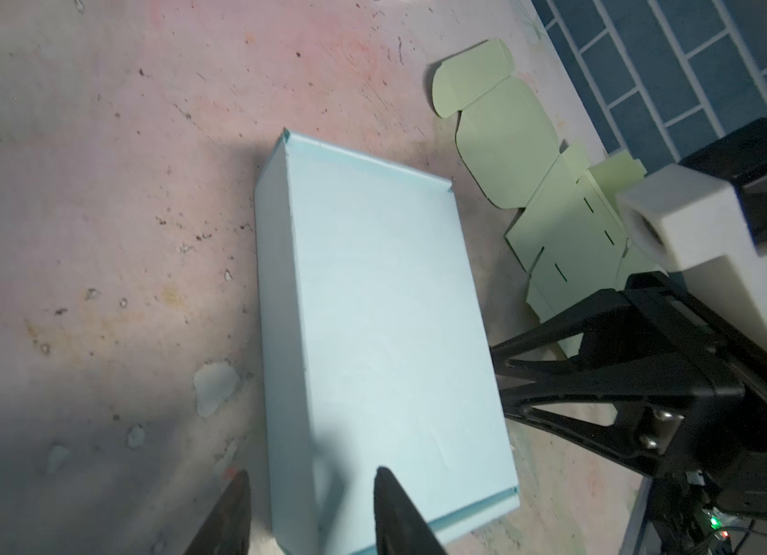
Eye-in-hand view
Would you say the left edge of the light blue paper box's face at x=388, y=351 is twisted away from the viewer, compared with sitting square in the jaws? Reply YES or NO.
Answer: NO
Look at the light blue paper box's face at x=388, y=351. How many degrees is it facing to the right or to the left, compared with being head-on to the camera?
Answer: 41 degrees right
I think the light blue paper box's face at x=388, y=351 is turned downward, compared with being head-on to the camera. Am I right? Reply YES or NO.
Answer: NO
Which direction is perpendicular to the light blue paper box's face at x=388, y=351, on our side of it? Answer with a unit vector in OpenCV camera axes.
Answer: x=0.63, y=-0.32, z=-0.70
